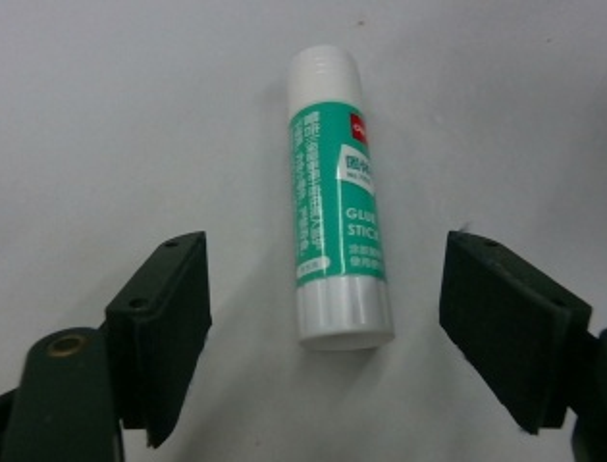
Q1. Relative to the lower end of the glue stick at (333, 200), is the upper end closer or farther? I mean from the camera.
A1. Farther

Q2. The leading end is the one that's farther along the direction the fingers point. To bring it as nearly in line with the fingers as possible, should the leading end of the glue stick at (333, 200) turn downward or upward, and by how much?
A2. Turn it downward by 46°

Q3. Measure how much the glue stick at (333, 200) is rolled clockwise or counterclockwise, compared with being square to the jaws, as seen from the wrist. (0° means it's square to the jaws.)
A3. Counterclockwise by 4°

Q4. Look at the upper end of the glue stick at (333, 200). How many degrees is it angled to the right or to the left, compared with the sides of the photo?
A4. To the left by 6°

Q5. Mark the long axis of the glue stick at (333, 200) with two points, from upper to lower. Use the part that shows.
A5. (317, 46) and (348, 348)

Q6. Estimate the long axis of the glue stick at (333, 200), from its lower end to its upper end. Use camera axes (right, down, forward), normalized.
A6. [-0.06, -0.90, 0.44]

